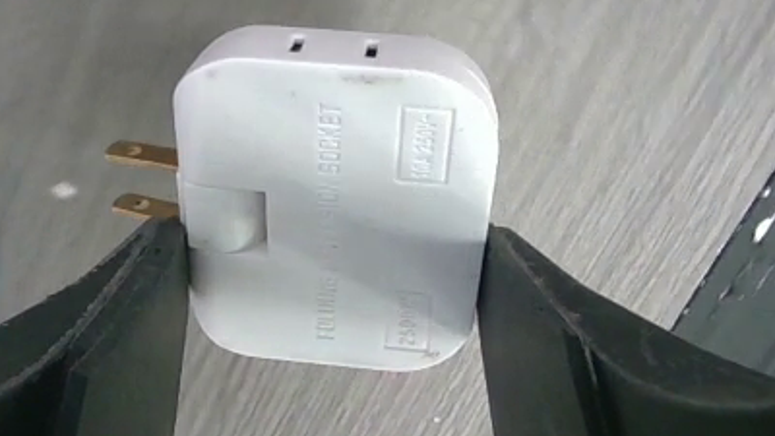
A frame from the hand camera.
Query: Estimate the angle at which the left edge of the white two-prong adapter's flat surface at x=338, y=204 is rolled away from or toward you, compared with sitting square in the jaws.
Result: Away by 6 degrees
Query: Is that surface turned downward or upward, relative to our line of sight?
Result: Down
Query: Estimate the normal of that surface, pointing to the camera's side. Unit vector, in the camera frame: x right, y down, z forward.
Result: [-0.05, 0.50, -0.86]
